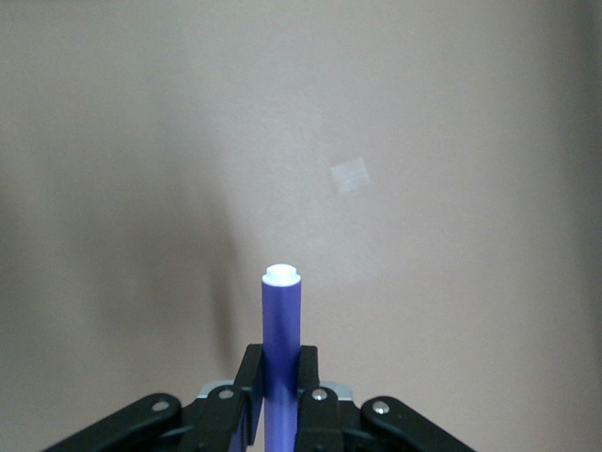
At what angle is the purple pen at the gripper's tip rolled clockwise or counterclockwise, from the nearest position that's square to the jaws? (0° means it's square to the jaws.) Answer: CW by 2 degrees.
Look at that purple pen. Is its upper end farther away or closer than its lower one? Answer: Closer.
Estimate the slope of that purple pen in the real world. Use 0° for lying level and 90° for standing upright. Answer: 7 degrees.
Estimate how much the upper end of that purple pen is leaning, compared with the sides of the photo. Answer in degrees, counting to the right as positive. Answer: 0
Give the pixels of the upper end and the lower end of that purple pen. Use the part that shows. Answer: (281, 264) and (280, 451)
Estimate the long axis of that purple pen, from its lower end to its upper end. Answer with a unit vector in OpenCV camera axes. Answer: [0.02, -0.98, -0.21]
